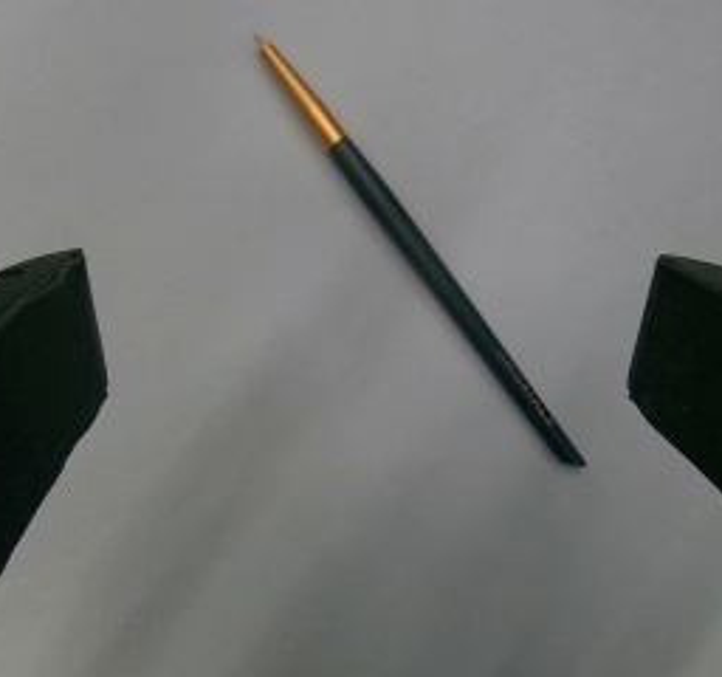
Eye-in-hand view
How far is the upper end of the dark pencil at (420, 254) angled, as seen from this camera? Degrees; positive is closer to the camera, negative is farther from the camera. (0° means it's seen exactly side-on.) -6
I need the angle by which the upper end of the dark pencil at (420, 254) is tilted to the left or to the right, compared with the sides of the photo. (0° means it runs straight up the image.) To the left by 36 degrees
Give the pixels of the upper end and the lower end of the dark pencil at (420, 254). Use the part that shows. (258, 37) and (577, 468)
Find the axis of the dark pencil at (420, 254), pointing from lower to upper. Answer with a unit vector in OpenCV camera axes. (-0.59, -0.81, 0.04)
